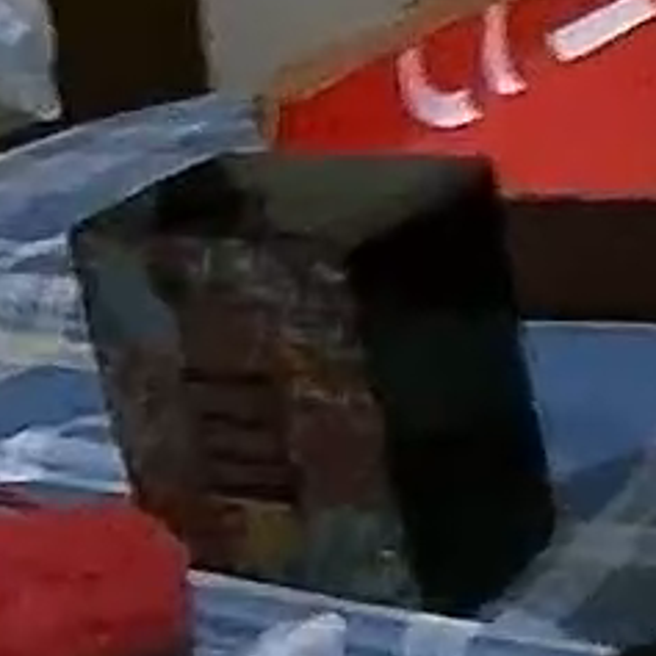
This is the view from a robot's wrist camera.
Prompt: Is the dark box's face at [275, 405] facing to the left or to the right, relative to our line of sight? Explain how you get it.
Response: Normal (right, down, forward): [-0.63, 0.37, -0.68]
Result: Left.

